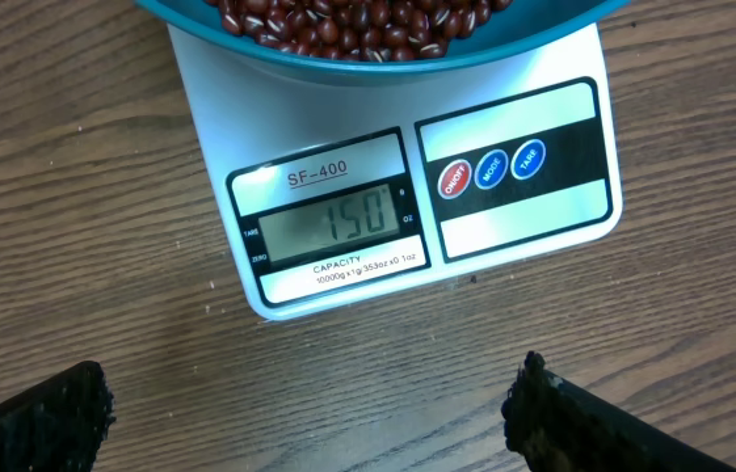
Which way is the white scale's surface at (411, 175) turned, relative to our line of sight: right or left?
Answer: Right.
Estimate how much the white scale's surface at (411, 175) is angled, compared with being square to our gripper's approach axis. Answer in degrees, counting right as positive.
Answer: 0
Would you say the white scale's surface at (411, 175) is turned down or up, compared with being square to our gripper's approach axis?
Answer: Up.
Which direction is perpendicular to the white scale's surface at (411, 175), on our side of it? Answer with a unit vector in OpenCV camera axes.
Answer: x=0.12, y=0.17, z=-0.98
